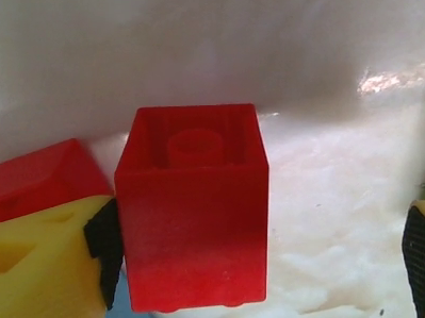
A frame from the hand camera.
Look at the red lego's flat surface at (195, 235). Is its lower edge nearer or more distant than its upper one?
more distant
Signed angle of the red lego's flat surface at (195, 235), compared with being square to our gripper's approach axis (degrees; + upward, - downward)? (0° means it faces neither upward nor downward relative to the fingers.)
8
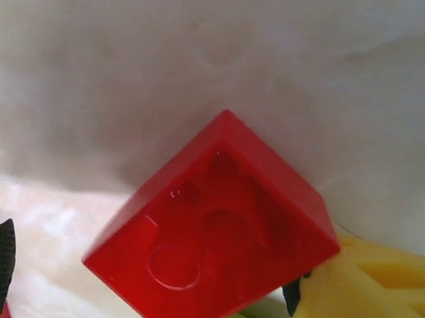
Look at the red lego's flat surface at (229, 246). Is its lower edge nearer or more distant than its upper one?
more distant
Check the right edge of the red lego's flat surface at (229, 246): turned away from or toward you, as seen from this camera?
toward
